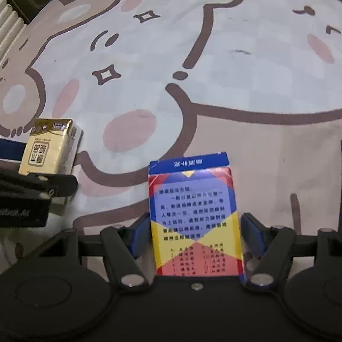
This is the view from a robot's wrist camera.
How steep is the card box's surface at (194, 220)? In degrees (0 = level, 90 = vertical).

2 degrees

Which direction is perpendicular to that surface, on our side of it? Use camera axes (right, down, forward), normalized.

(-0.15, -0.24, -0.96)

